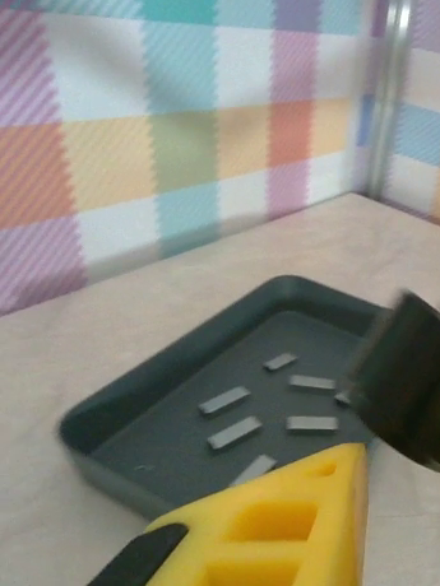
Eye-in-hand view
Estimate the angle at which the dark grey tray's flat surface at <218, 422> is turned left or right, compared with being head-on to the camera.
3° left
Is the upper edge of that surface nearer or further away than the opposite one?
Further away
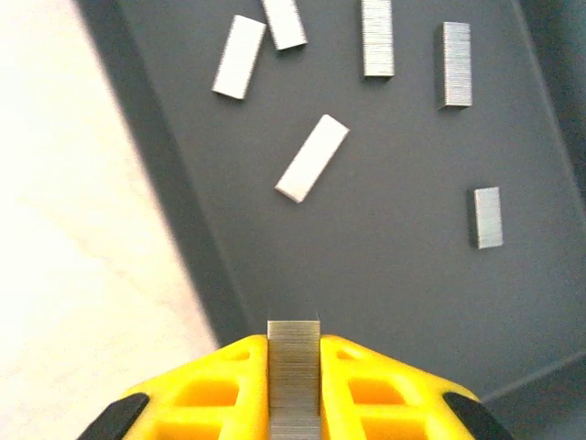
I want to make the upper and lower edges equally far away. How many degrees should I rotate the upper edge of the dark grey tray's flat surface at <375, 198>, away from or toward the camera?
0°
